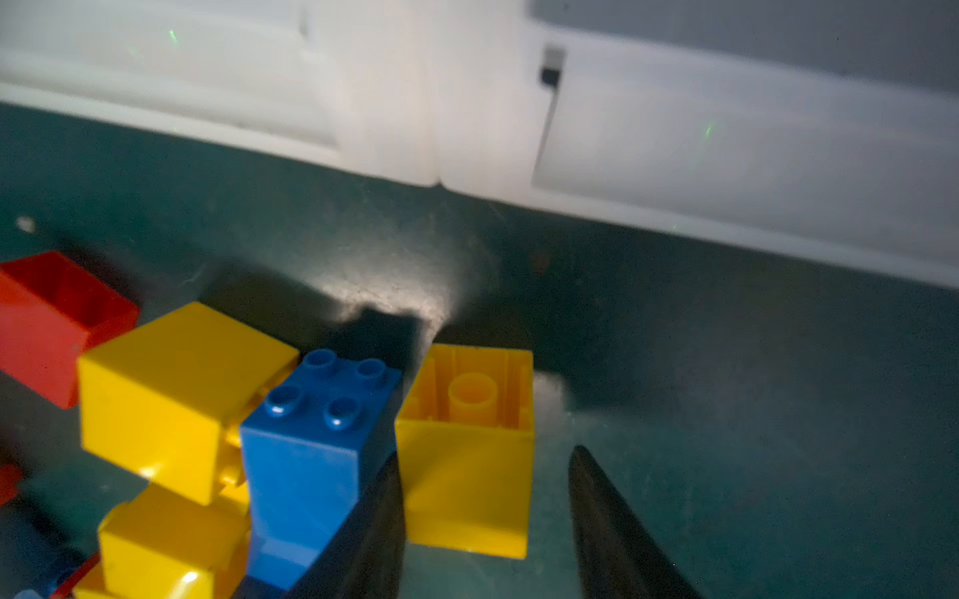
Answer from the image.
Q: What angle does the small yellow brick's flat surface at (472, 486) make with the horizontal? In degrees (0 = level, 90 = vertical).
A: 7 degrees
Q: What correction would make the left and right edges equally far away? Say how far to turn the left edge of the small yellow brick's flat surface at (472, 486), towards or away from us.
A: turn it 7 degrees towards us
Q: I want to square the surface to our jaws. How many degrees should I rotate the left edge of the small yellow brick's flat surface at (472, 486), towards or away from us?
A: turn it 4 degrees towards us
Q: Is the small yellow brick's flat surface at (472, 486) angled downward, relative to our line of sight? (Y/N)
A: Y
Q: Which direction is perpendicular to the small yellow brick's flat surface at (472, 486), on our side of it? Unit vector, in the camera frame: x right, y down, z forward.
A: [-0.07, 0.30, -0.95]
